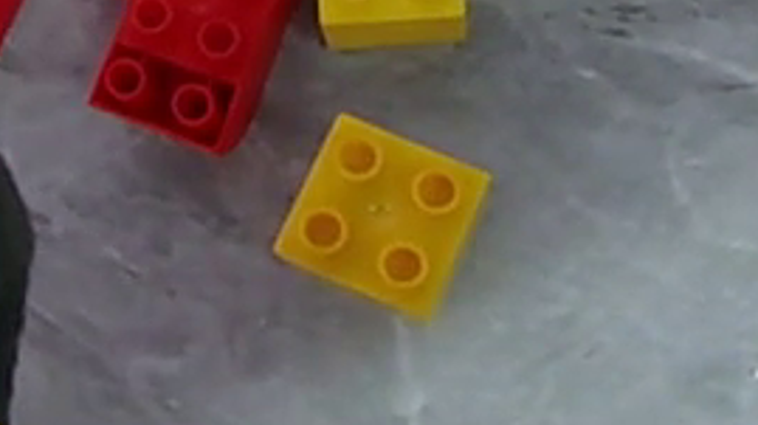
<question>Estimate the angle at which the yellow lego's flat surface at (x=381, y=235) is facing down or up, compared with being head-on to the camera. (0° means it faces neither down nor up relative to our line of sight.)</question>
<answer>8° up</answer>
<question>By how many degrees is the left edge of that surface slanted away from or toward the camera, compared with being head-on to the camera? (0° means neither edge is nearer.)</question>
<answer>3° away</answer>
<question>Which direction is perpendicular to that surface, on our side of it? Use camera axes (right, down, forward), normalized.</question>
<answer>x=-0.05, y=-0.15, z=-0.99</answer>
